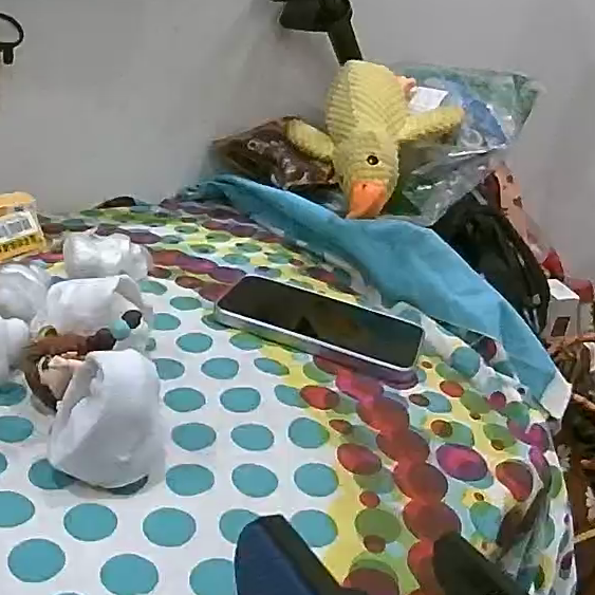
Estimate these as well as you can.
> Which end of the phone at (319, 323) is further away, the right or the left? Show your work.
Ends: right (417, 357); left (219, 290)
Axis, left to right (right, down, forward): (0.93, 0.28, -0.23)
Result: Left.
